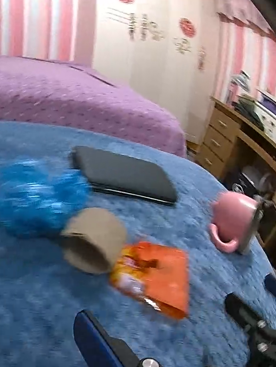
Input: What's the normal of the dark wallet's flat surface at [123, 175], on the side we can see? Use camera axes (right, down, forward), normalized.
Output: (0.46, -0.72, -0.51)
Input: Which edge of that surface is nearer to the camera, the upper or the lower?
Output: The lower edge
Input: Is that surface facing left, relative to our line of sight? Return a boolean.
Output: False
